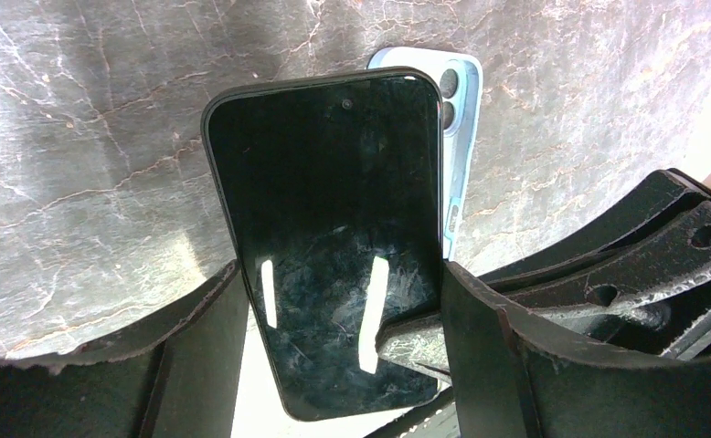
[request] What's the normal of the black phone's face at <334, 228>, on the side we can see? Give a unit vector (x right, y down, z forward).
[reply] (0.14, 0.39, -0.91)
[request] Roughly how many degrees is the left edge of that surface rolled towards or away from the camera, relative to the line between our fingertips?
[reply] Towards by 7°
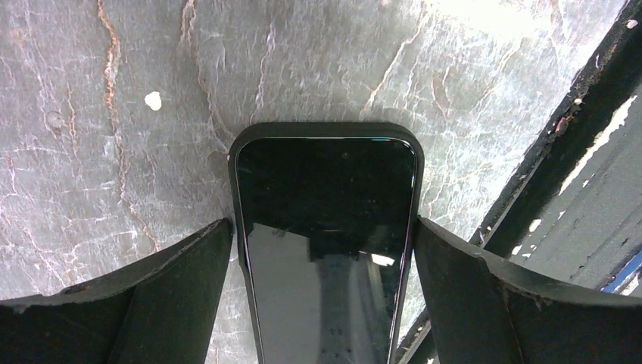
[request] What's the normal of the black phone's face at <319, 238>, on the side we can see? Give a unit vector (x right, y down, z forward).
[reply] (-0.02, 0.47, -0.88)
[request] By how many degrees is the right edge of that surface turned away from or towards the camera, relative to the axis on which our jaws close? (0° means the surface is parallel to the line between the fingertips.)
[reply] Towards by 1°
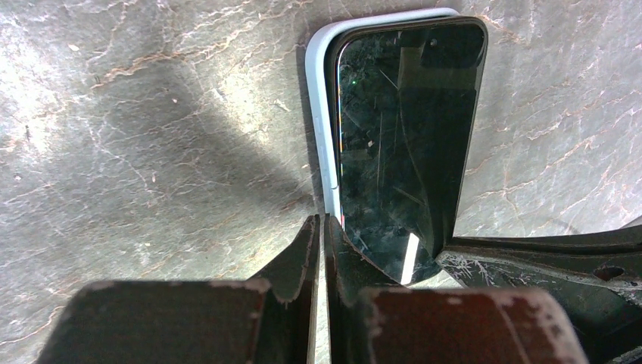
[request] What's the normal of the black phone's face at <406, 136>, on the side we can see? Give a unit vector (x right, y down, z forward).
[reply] (0.40, 0.40, -0.82)
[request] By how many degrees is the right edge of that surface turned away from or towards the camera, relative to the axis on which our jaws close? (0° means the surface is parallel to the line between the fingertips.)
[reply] Away by 24°
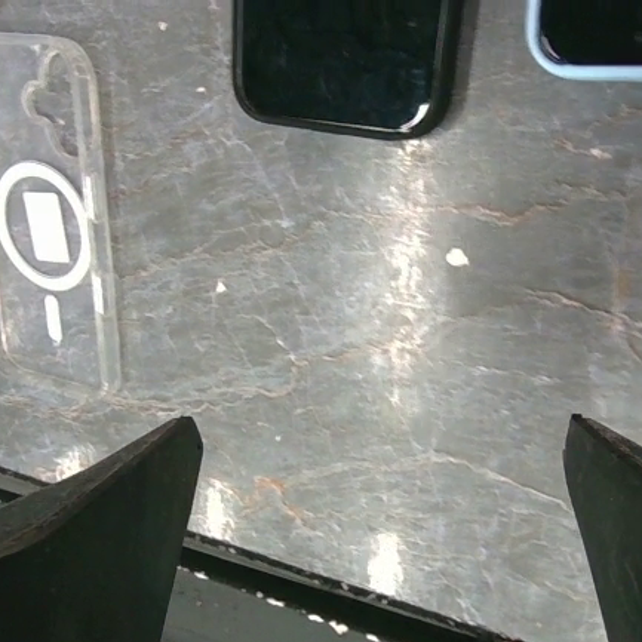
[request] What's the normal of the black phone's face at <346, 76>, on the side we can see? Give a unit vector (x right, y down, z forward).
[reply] (-0.45, 0.24, -0.86)
